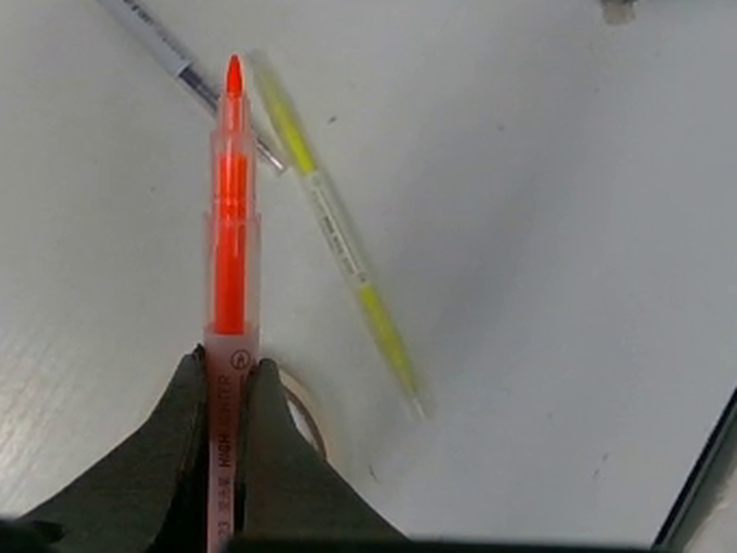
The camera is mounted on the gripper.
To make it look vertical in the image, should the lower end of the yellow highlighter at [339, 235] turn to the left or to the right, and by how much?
turn it 25° to the left
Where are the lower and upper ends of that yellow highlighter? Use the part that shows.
[424, 417] and [253, 53]
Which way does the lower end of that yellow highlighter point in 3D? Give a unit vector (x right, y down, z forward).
x=0.42, y=0.91, z=0.02
